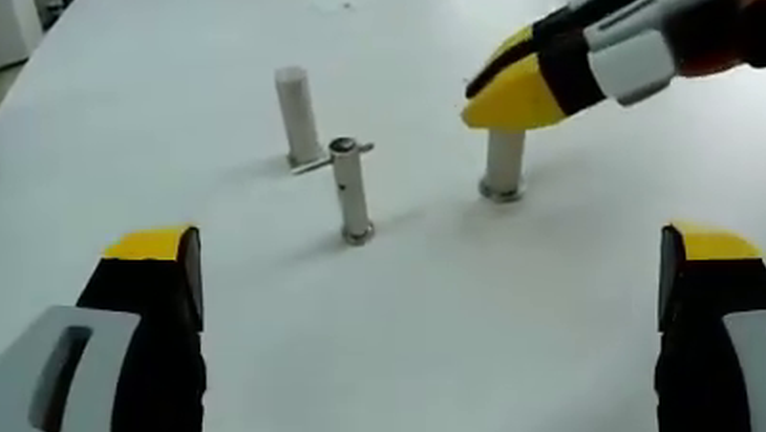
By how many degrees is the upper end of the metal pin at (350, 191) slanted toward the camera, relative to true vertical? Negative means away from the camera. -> -1
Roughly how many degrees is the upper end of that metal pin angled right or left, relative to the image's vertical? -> left by 9°
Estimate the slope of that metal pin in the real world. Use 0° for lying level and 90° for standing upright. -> 89°
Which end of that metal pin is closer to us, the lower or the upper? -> the upper end
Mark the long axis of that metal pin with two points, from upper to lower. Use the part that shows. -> (342, 137) and (359, 245)
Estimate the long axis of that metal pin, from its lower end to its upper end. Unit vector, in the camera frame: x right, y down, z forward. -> x=-0.06, y=-0.66, z=-0.75
